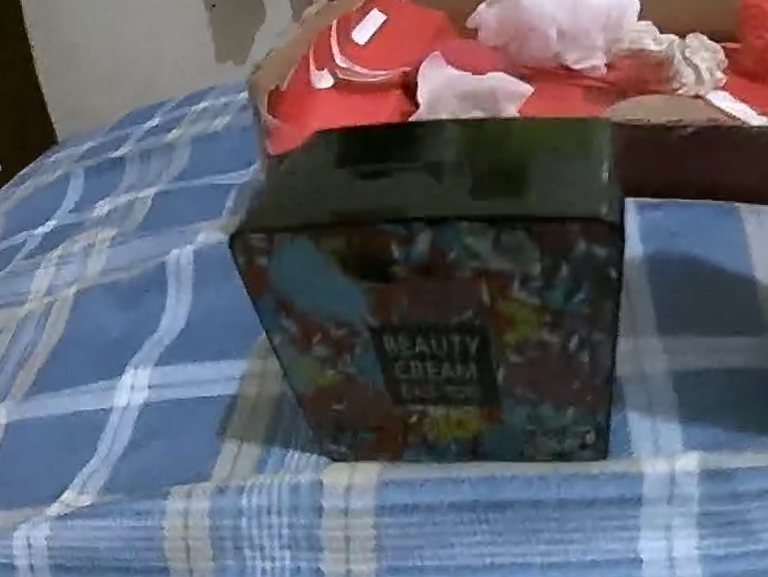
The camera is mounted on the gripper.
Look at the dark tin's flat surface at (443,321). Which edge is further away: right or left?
the left edge
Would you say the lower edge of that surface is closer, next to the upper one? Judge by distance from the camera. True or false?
false
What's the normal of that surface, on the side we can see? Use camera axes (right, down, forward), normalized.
x=-0.25, y=0.61, z=-0.75
